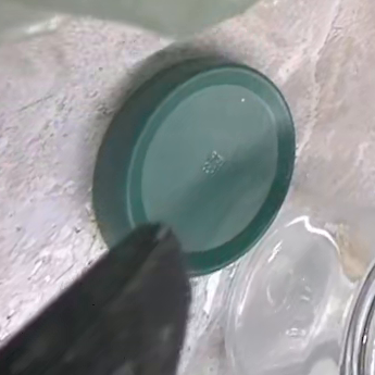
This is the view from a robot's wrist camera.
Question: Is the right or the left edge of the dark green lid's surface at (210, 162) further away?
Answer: Right.

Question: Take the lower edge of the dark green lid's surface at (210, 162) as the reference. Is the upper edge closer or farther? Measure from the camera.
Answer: Closer.

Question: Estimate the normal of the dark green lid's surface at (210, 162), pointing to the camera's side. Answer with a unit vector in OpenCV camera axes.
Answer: [0.49, 0.17, -0.85]

